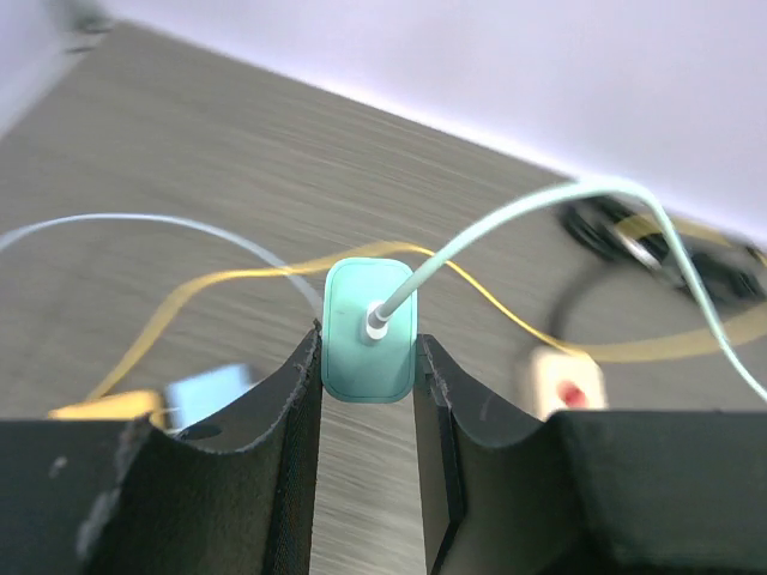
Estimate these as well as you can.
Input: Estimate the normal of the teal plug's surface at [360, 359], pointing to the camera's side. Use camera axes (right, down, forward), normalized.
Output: [-0.01, -0.09, -1.00]
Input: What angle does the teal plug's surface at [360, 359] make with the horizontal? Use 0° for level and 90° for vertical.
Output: 24°.
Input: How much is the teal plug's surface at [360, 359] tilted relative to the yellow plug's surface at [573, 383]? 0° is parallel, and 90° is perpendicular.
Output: 24°.
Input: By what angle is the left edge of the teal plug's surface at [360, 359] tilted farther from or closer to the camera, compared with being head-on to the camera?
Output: 3° farther from the camera.
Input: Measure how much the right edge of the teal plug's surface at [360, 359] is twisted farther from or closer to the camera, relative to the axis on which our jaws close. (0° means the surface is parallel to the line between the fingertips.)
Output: 1° closer to the camera.
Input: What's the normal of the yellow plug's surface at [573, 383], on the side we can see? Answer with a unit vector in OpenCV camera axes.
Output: [0.16, -0.45, -0.88]
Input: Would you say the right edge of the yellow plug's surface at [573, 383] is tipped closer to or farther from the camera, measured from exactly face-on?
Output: Farther from the camera.
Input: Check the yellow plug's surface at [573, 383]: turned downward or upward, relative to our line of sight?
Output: Upward.
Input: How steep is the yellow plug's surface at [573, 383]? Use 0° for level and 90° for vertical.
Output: 0°.
